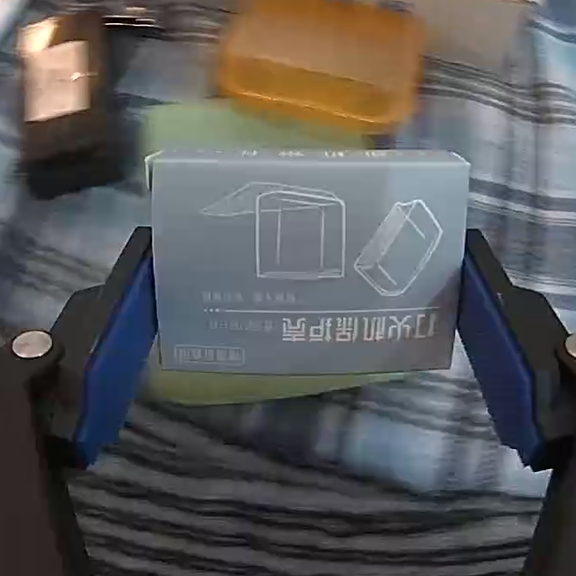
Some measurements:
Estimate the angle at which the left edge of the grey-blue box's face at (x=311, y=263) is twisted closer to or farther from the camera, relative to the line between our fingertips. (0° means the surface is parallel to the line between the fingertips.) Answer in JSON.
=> {"direction": "closer", "degrees": 2}
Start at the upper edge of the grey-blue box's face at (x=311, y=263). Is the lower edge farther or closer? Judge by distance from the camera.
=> Farther
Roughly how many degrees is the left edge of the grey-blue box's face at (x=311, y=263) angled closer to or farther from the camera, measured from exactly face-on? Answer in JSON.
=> {"direction": "closer", "degrees": 3}
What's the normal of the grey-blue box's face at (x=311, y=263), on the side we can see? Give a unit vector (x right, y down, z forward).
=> x=0.01, y=0.34, z=-0.94
